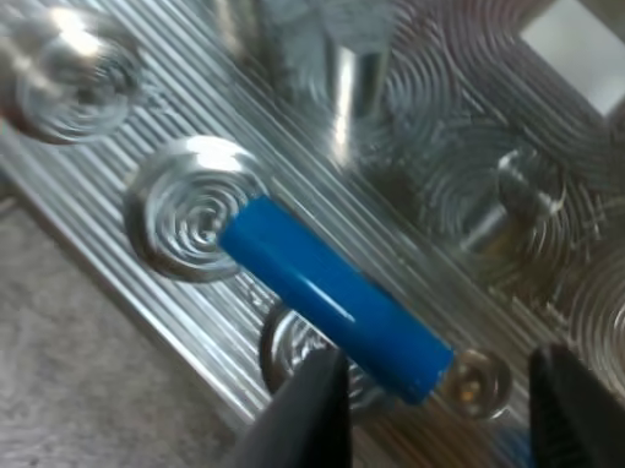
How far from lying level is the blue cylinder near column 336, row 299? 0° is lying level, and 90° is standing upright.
1°

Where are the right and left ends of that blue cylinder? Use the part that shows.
column 435, row 386 and column 238, row 213

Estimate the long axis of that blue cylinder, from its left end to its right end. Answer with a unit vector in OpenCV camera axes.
[0.75, 0.65, -0.10]

